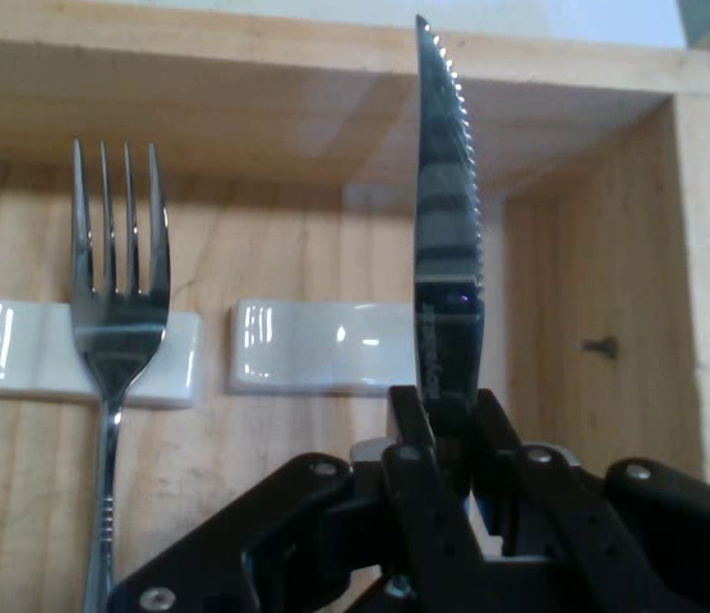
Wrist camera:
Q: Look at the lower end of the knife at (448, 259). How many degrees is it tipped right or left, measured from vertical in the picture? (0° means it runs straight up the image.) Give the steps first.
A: Ends: lower (448, 495); upper (450, 13)
Result: 0°
